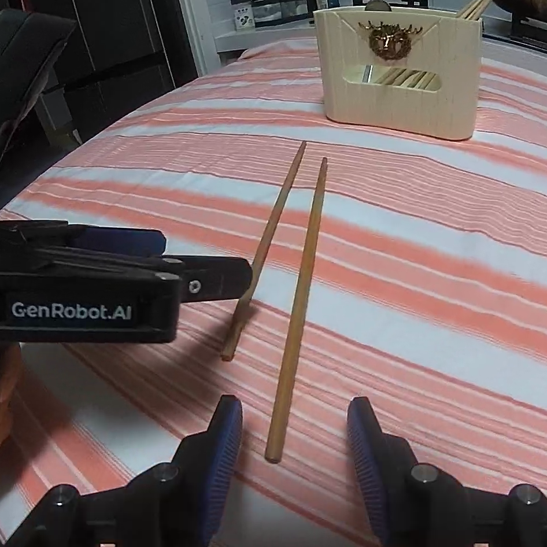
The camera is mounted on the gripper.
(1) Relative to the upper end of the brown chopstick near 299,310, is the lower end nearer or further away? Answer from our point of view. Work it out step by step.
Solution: Ends: lower 272,462; upper 325,158
Axis, upper to lower (right, down, forward): x=-0.18, y=0.72, z=-0.67
Result: Nearer.
